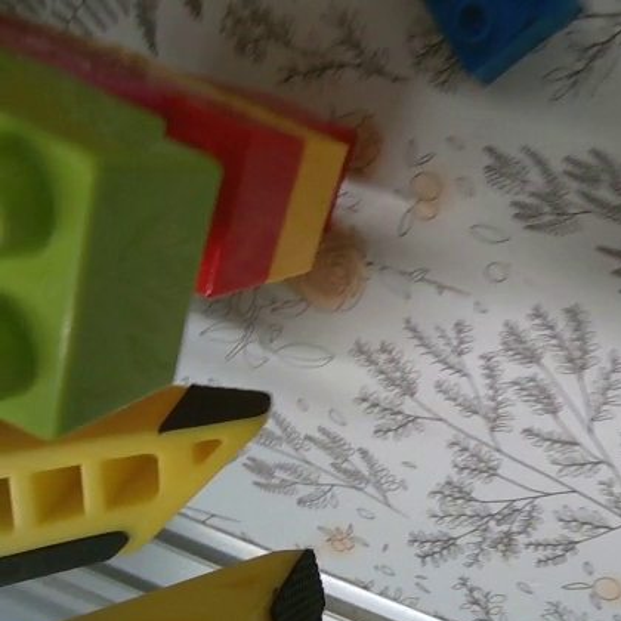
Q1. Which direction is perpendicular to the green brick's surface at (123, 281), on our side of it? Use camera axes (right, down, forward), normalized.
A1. x=0.84, y=0.40, z=-0.38

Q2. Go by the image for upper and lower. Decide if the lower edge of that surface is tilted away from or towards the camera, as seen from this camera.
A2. away from the camera

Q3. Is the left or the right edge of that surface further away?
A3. the right edge

